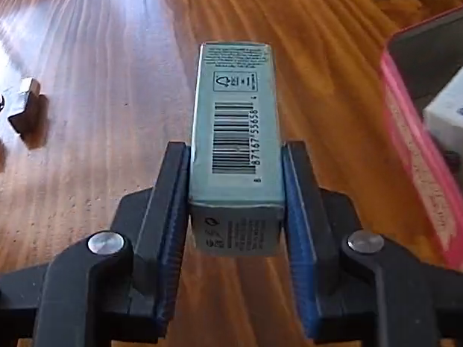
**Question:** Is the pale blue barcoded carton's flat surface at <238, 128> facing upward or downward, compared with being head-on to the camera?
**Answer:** up

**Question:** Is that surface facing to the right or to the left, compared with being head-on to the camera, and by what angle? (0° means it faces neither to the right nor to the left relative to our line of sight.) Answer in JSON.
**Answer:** {"direction": "left", "degrees": 3}

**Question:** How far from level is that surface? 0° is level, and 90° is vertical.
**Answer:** 14°

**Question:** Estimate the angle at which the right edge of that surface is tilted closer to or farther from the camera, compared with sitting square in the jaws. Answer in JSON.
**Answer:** {"direction": "closer", "degrees": 3}

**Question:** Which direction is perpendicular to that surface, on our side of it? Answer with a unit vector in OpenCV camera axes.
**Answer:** [-0.05, -0.57, -0.82]

